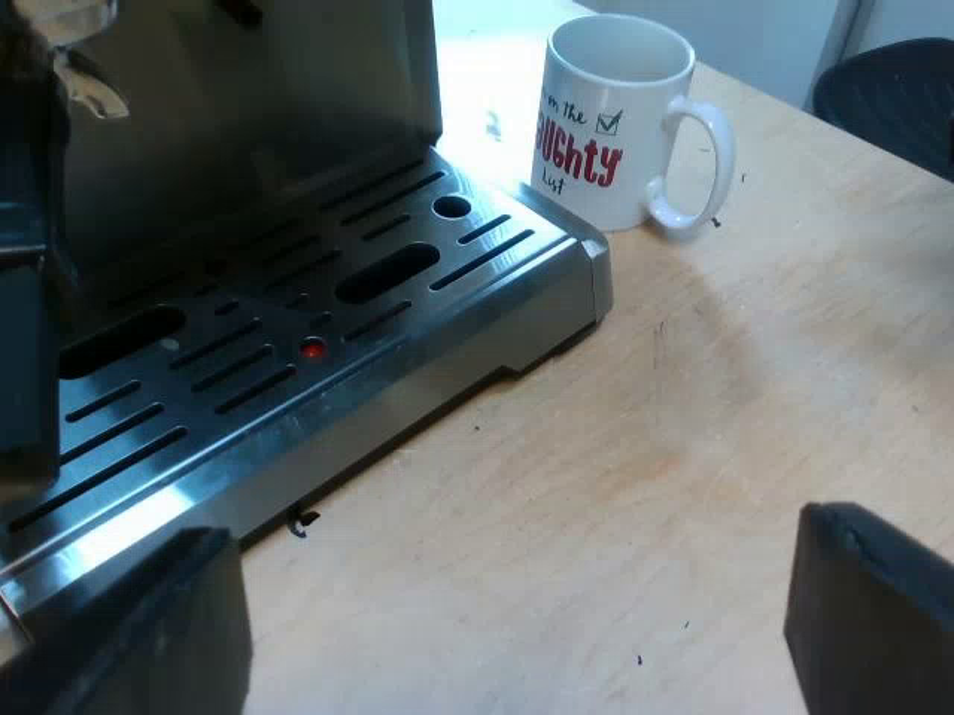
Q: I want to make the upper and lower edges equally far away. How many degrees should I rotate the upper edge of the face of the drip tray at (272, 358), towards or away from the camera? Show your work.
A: Normal (right, down, forward): (0.06, -0.71, -0.70)
Result: Turn it towards the camera by 45 degrees.
